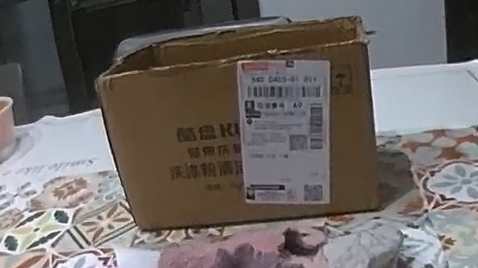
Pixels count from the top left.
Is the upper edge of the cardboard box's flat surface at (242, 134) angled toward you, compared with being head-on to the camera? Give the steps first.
Normal (right, down, forward): [-0.17, 0.37, -0.91]
Result: yep

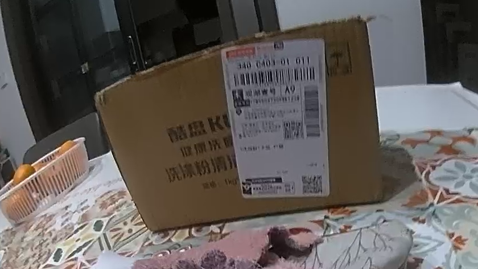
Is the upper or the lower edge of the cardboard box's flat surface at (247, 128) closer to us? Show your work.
Normal (right, down, forward): [-0.27, 0.34, -0.90]
Result: upper

